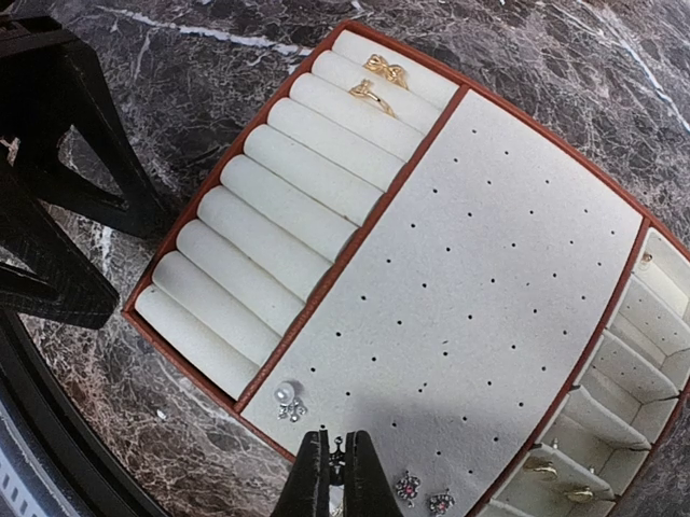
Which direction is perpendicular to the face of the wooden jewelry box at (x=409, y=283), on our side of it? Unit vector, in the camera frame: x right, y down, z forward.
x=-0.10, y=-0.16, z=-0.98
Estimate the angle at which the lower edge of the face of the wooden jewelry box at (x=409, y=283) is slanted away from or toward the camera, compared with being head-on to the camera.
5 degrees toward
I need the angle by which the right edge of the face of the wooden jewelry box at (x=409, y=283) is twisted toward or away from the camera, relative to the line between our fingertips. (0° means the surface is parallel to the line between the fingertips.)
7 degrees toward
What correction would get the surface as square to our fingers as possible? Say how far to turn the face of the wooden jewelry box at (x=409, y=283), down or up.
turn it 35 degrees down
